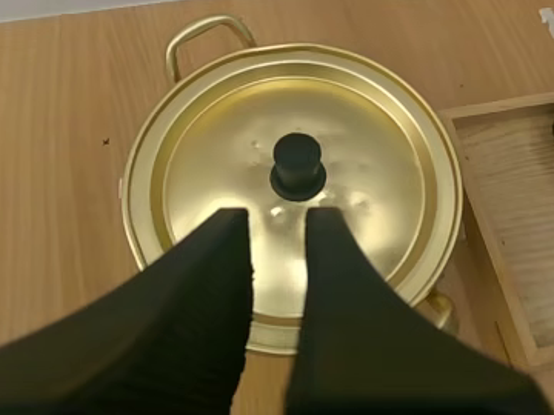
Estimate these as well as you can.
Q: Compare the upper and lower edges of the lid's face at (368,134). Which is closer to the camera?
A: Lower
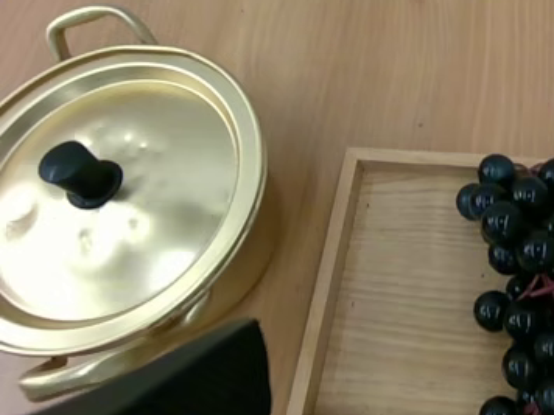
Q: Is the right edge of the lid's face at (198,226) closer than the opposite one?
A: Yes
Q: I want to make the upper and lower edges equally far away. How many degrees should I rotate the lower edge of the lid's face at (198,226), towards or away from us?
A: Turn it away from us by 24°
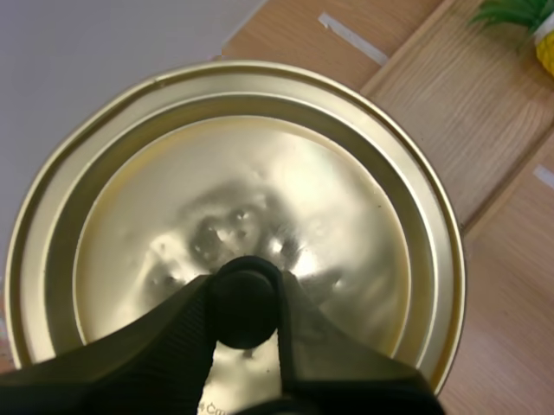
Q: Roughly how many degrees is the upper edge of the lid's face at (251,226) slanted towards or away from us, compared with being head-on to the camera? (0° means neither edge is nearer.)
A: Towards by 4°
